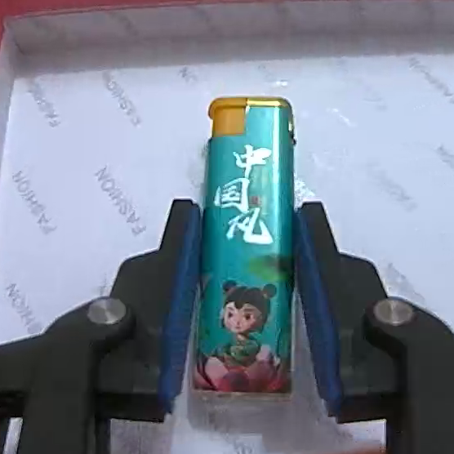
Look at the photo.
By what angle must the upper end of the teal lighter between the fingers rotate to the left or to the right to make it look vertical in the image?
Turn it 2 degrees left.
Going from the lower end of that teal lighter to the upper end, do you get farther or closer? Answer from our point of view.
Farther.
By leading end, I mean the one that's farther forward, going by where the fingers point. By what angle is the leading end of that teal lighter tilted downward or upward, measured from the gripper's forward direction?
44 degrees up.
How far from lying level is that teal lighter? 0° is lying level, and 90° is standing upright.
7 degrees.
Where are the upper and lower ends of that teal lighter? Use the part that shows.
252,97 and 241,393
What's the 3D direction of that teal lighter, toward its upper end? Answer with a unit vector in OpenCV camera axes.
[0.05, -0.97, 0.25]
